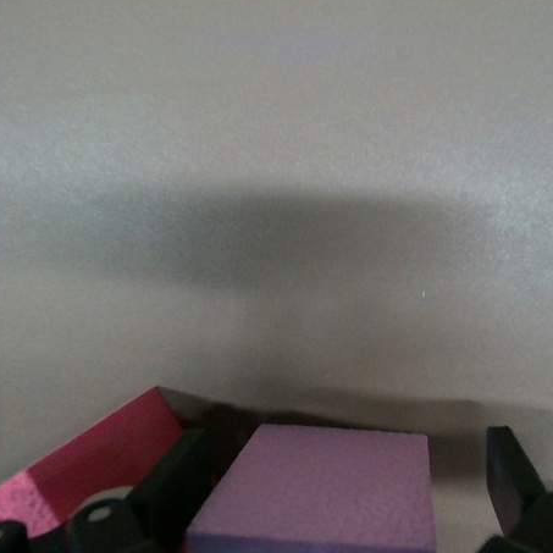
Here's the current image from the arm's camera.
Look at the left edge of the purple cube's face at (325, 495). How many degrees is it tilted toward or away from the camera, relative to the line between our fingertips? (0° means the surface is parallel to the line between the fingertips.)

3 degrees toward

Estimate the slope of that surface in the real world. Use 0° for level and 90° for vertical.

87 degrees

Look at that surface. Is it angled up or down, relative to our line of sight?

up

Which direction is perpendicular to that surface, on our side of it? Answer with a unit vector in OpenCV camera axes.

[0.00, -0.99, -0.15]

